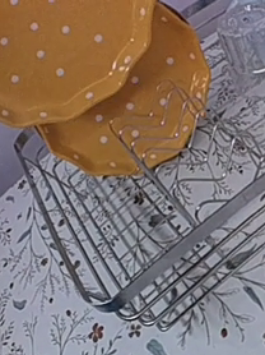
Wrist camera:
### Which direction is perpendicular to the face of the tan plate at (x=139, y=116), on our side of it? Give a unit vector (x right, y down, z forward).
[0.12, 0.22, -0.97]

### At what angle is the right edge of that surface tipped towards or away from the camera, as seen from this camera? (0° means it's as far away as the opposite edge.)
8° away

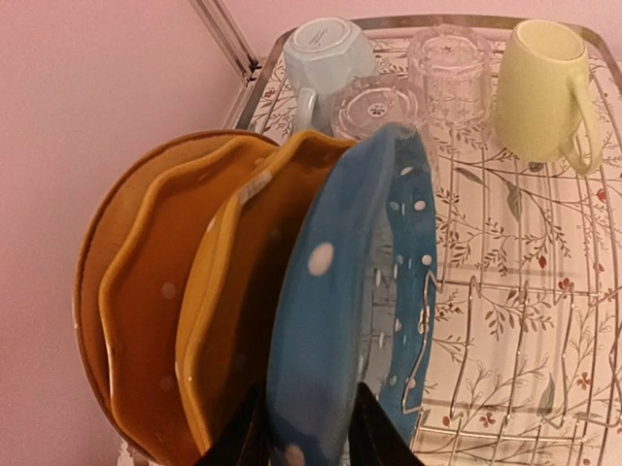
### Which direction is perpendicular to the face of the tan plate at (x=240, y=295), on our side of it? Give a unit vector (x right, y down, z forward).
[0.85, 0.00, -0.53]

